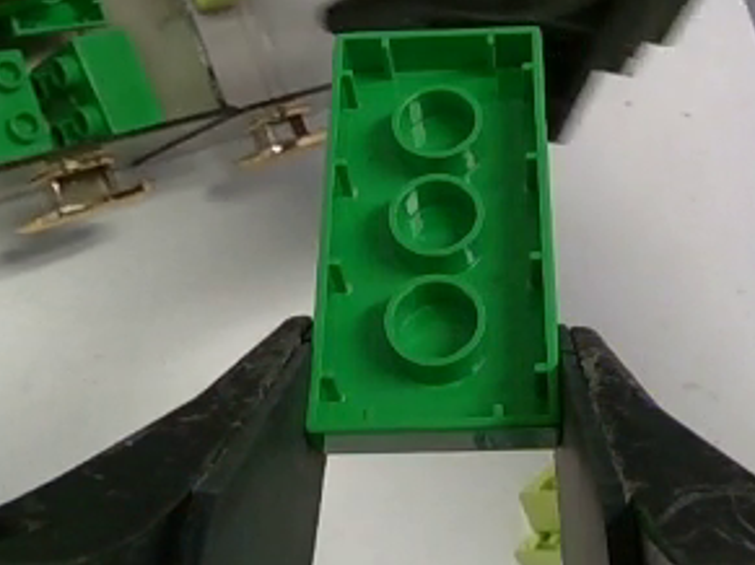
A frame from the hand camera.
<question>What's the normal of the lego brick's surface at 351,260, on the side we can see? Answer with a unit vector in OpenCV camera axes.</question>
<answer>(-0.10, -0.48, -0.87)</answer>
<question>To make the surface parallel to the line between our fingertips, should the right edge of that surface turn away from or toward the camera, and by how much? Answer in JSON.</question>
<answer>{"turn": "none", "degrees": 0}</answer>
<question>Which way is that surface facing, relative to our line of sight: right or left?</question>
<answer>left</answer>
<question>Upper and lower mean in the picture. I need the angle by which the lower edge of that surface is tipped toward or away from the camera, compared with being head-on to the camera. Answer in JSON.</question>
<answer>{"direction": "toward", "degrees": 30}</answer>
